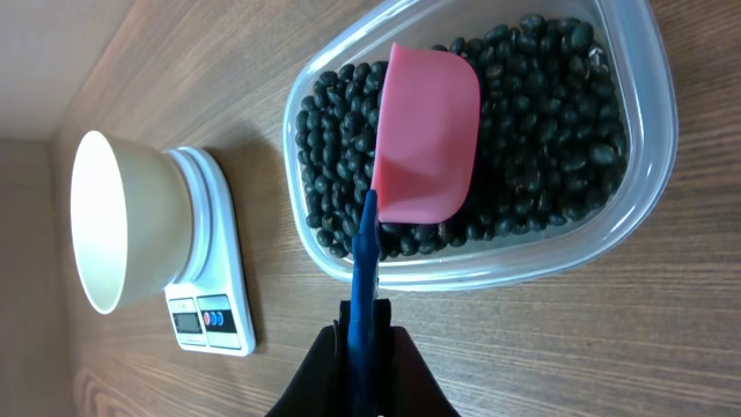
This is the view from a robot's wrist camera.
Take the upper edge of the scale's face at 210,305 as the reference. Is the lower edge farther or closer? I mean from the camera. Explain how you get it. Normal (right, down, forward): x=-0.62, y=0.12, z=-0.78
Result: farther
